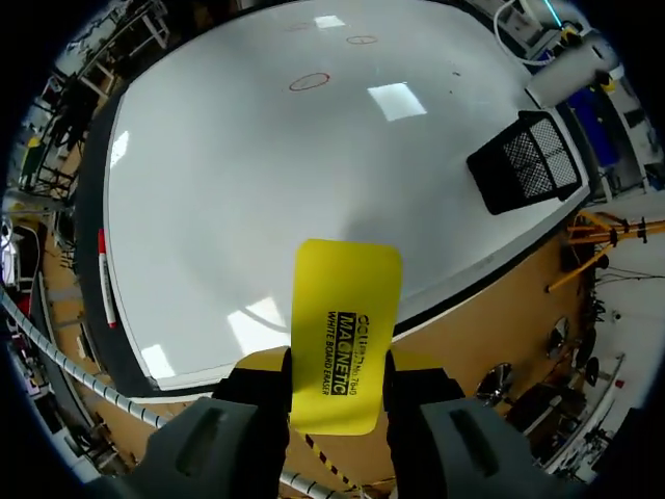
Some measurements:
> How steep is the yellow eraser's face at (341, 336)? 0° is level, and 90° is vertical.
1°.
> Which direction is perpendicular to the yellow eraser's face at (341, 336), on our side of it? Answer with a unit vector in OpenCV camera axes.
[0.02, -0.05, -1.00]
